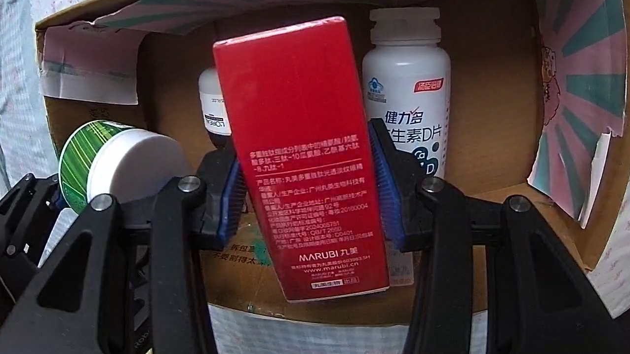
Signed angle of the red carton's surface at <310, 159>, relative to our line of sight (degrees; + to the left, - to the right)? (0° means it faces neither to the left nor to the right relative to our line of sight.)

2

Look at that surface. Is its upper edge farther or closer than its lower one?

closer

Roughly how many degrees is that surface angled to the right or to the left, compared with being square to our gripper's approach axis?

left by 3 degrees

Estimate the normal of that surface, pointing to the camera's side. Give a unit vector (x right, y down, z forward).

x=-0.02, y=0.40, z=-0.92

